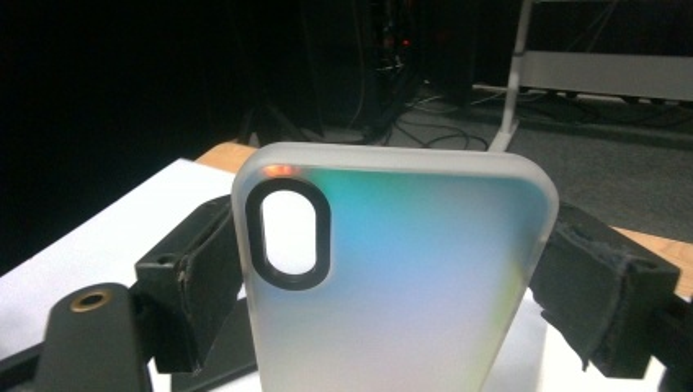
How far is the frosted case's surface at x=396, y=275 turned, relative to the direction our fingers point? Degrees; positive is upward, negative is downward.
-11
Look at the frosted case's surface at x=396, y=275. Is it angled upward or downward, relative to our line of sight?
Down.
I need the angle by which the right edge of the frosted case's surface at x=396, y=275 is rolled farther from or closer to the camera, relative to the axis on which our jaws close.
2° closer.
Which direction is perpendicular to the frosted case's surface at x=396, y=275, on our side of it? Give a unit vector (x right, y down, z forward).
[-0.03, 0.49, -0.87]
